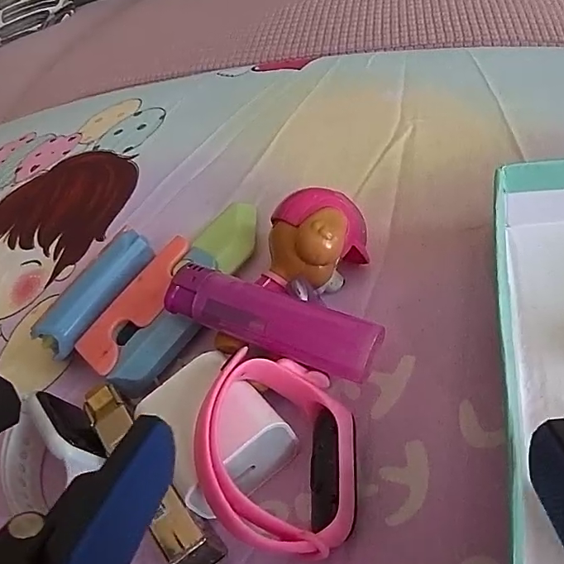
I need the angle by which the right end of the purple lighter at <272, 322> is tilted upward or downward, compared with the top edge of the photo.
downward by 21 degrees
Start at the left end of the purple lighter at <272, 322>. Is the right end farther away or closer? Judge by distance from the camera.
closer
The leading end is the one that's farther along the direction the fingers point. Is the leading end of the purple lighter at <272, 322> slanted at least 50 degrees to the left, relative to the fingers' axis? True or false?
true
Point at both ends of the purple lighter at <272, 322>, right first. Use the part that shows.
<375, 360> and <170, 281>
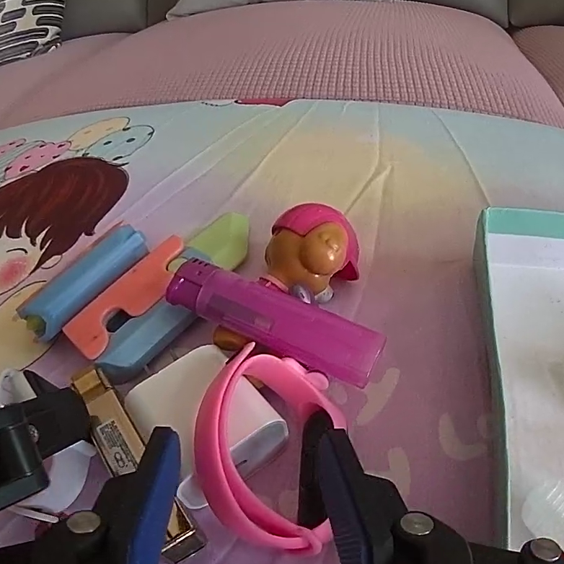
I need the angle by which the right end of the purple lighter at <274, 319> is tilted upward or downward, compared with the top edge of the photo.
downward by 25 degrees
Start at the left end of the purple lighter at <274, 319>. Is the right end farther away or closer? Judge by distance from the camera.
closer
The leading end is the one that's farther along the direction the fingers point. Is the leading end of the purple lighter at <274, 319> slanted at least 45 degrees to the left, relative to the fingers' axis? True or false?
true
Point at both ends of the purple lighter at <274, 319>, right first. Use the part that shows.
<374, 367> and <173, 272>
